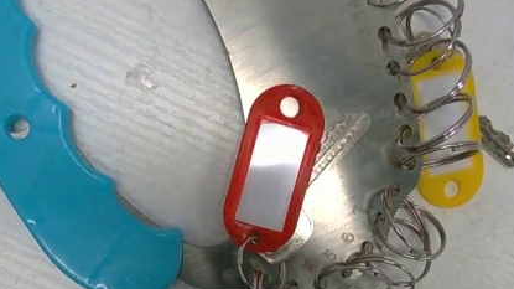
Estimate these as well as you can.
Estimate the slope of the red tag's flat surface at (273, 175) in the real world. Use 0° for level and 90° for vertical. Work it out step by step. Normal (right, down, forward): [0.04, -0.08, -1.00]
Up: [0.12, -0.05, -0.99]
Result: 5°
